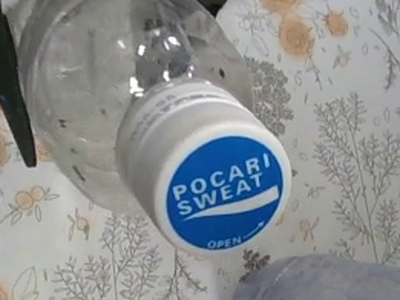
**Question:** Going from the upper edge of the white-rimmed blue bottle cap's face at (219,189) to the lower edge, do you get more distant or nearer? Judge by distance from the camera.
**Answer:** more distant

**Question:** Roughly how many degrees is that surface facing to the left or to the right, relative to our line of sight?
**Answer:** right by 24°

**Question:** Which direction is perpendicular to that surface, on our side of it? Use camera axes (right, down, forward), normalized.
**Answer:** (0.34, 0.36, -0.87)

